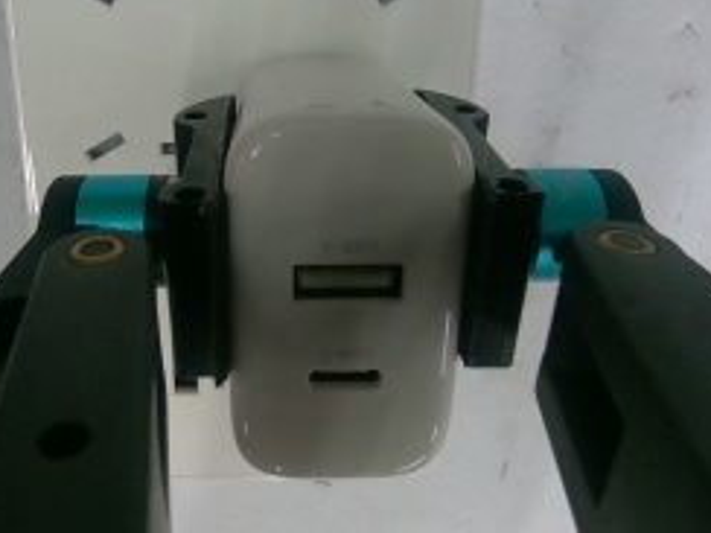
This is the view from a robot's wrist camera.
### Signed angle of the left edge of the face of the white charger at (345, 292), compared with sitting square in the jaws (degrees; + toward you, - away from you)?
0

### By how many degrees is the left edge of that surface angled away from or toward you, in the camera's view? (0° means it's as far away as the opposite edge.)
Toward by 7°.

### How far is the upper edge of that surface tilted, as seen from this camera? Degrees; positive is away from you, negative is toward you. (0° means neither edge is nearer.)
-28

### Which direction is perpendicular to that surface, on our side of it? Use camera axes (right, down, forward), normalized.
(0.12, 0.43, -0.90)

